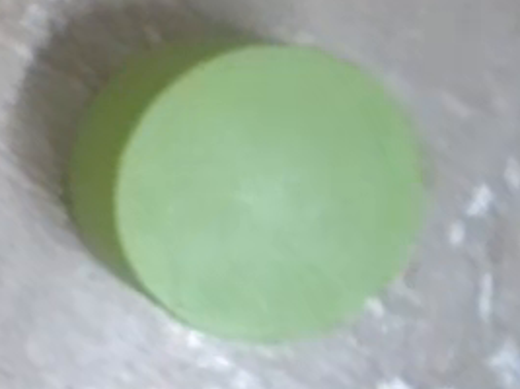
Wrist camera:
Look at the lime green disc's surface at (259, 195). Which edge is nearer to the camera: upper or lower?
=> upper
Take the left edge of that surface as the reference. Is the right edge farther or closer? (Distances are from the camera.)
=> farther
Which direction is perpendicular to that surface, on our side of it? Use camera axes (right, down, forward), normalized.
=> x=0.38, y=0.17, z=-0.91
